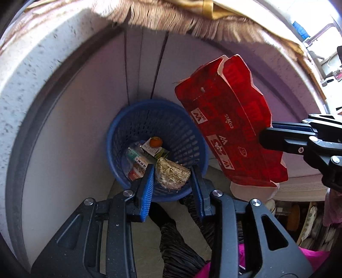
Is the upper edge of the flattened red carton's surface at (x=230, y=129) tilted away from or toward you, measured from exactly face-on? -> toward me
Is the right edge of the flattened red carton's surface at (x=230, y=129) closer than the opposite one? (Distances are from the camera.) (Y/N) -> Y
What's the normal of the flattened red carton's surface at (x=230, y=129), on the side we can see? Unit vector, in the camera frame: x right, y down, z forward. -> (-0.69, 0.58, -0.43)
